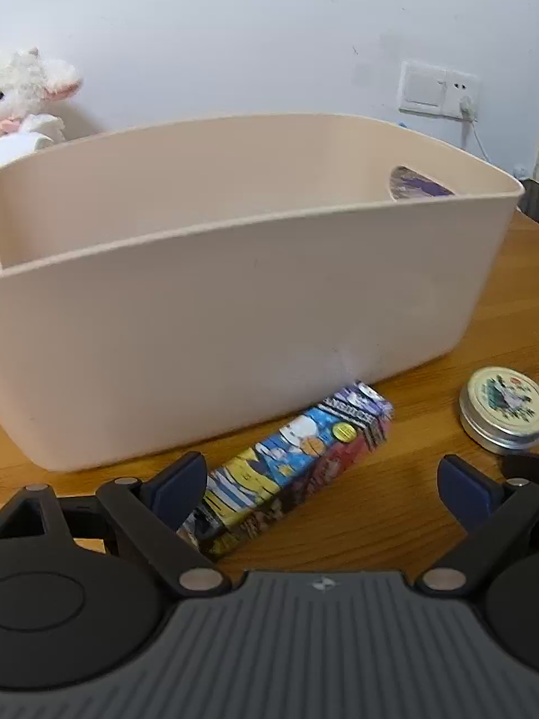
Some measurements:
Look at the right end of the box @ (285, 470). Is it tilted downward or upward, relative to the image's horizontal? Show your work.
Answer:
Ends: right (382, 393); left (187, 543)
Result: Upward.
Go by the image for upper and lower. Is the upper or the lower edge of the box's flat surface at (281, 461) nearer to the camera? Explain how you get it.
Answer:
Normal (right, down, forward): x=0.01, y=-0.72, z=-0.69
Result: The lower edge.
